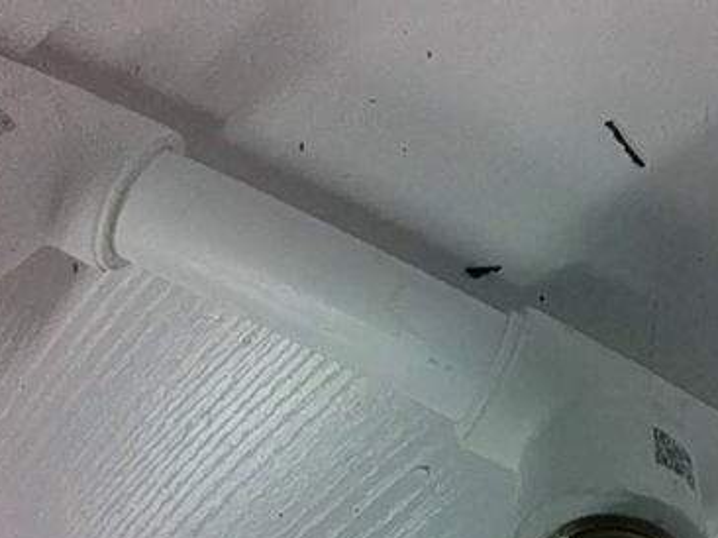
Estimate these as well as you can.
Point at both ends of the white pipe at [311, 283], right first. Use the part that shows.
[490, 377] and [129, 190]
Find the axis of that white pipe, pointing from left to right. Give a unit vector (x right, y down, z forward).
[0.88, 0.47, -0.07]
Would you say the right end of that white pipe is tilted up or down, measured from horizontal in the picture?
Down.
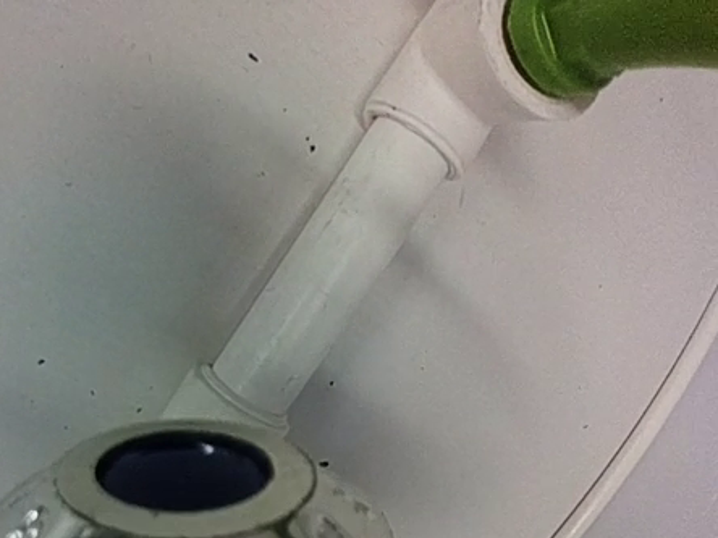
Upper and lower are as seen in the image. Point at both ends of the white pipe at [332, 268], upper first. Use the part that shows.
[419, 136] and [242, 398]
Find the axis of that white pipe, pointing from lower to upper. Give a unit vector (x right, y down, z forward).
[0.57, -0.82, 0.05]
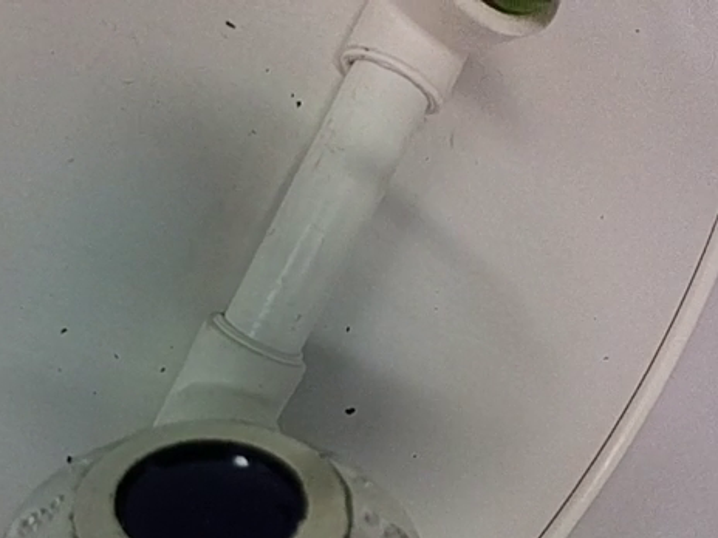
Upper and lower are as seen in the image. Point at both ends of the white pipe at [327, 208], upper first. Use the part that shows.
[394, 72] and [258, 343]
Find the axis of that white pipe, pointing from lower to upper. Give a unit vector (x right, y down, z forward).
[0.47, -0.88, -0.01]
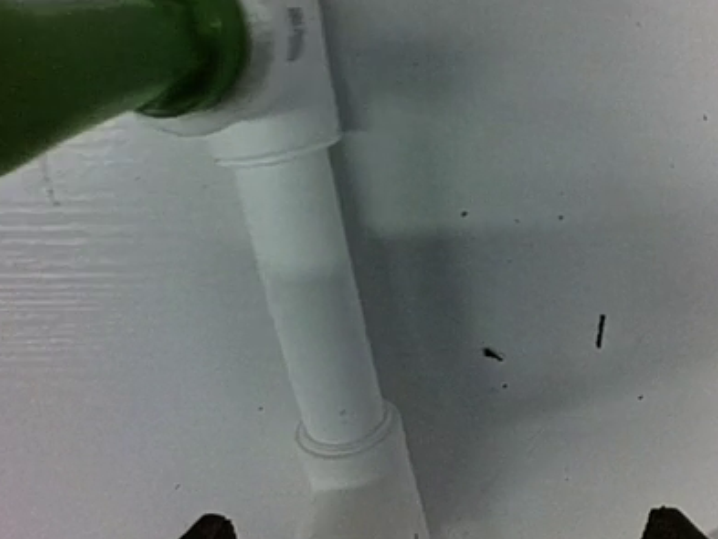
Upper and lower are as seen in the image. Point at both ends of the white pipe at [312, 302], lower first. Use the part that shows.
[351, 443] and [277, 159]
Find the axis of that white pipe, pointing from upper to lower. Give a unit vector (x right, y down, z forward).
[0.21, 0.93, 0.30]
